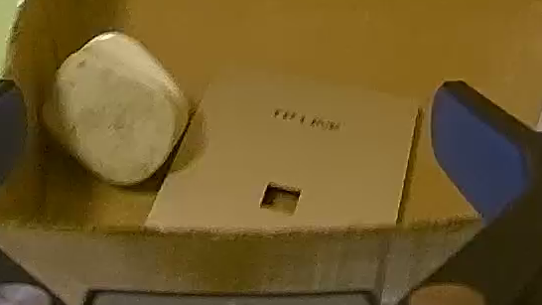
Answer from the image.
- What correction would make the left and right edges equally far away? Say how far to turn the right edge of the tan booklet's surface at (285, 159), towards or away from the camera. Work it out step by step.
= Normal (right, down, forward): (0.05, -0.61, -0.79)
Result: turn it towards the camera by 5 degrees
